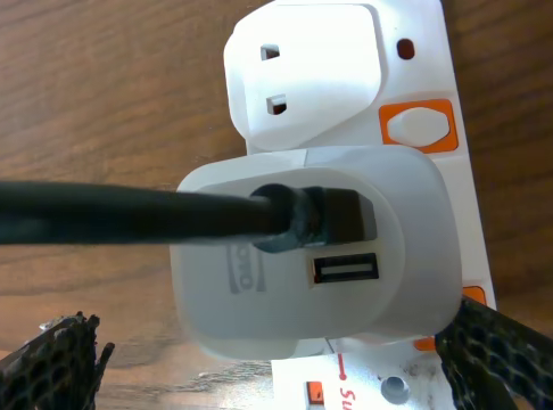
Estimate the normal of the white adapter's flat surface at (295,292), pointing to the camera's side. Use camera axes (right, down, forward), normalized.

[-0.27, -0.06, -0.96]

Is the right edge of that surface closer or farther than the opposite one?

closer

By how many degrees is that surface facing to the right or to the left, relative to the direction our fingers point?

to the left by 22°

